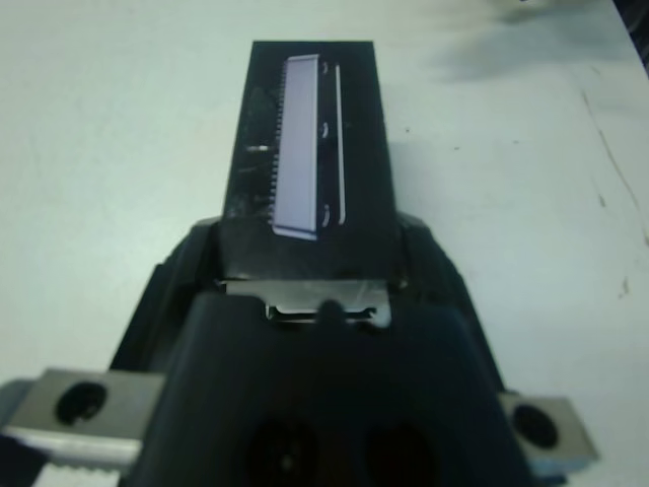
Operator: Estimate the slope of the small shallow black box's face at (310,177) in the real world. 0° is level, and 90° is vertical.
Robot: 7 deg.
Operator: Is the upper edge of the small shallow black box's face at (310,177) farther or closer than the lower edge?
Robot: Farther.
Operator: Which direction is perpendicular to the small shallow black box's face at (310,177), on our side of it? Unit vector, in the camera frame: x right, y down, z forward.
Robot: [0.01, -0.41, -0.91]
